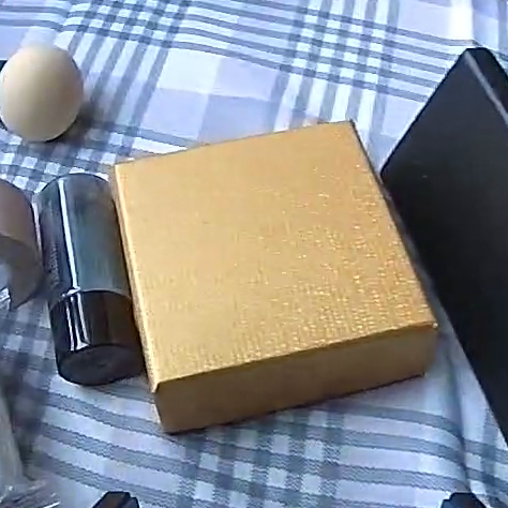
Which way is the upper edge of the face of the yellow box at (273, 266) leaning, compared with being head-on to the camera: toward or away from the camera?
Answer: Away.
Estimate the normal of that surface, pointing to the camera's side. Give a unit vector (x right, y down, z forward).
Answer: [-0.02, -0.56, -0.83]
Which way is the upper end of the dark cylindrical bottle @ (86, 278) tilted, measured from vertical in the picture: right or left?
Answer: Left.
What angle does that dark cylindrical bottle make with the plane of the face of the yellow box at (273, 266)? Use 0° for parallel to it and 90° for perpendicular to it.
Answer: 5°.
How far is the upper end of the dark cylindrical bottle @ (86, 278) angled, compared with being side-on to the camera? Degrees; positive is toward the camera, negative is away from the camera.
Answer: -30
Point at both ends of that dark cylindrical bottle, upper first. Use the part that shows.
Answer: (70, 173) and (104, 383)
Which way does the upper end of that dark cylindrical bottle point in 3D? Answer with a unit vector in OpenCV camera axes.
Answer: [-0.23, -0.84, 0.48]
